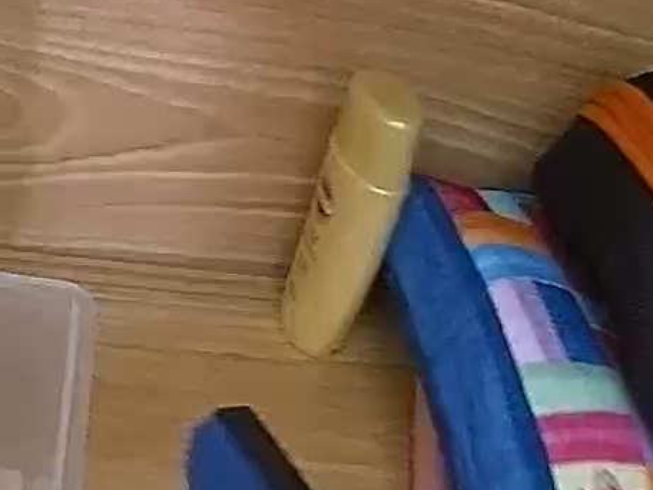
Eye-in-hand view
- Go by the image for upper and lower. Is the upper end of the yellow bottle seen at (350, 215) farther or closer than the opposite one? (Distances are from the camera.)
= Closer
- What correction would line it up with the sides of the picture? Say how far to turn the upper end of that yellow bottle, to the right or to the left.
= Turn it left by 17°
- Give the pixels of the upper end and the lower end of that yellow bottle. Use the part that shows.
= (388, 75) and (305, 352)
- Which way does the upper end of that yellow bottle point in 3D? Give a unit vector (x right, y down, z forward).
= (0.26, -0.81, -0.53)
